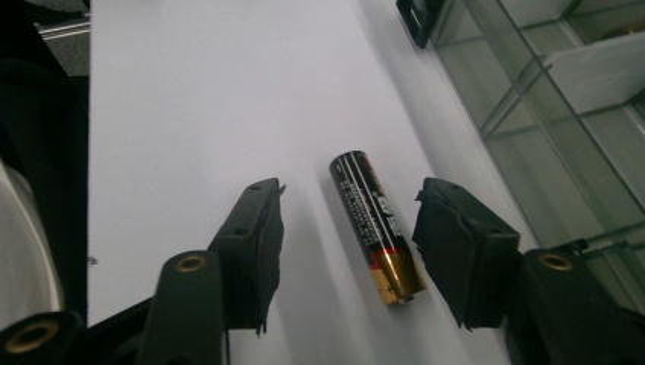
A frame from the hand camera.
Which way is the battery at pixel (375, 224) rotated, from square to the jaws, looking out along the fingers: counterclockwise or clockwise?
counterclockwise

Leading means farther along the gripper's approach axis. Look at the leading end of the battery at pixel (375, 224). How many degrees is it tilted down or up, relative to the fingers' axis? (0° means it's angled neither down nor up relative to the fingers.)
up by 47 degrees

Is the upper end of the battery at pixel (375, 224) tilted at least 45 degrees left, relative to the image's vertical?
no

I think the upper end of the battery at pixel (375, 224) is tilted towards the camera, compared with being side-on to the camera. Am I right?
no

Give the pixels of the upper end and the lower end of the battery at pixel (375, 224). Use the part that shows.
(346, 152) and (405, 302)

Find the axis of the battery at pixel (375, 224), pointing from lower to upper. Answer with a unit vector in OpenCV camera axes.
[-0.30, -0.86, 0.40]

